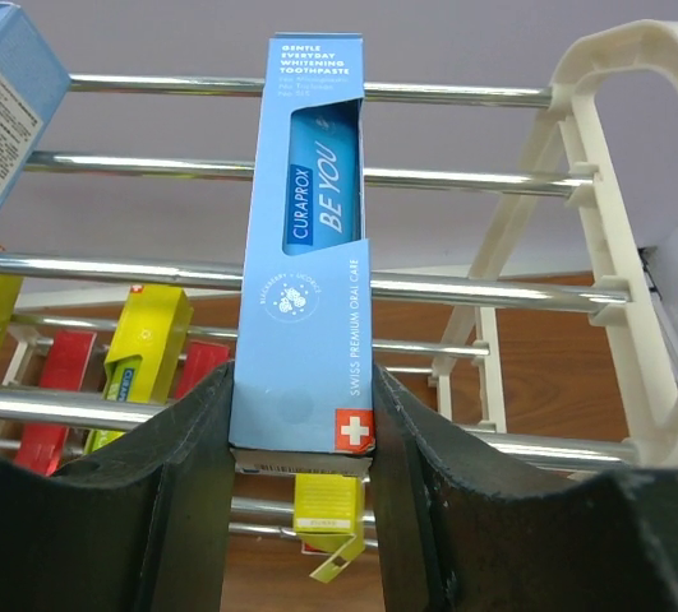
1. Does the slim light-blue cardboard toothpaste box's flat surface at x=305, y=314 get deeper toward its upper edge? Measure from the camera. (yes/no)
Yes
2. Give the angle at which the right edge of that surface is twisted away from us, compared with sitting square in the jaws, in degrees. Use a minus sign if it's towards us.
-1
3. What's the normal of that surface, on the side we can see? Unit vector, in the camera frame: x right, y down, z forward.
(0.05, -0.49, -0.87)
